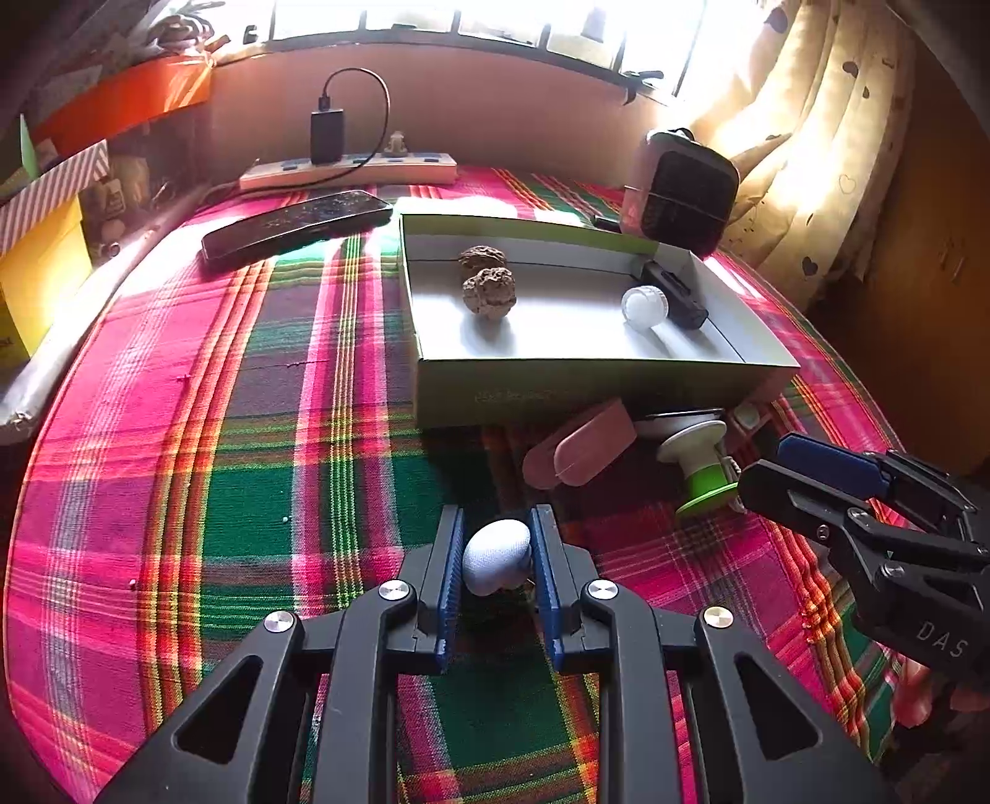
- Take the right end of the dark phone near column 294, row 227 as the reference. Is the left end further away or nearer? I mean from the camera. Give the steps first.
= Ends: left column 199, row 260; right column 392, row 205
Axis, right to left (right, down, forward): [-0.74, 0.39, -0.55]
Result: nearer
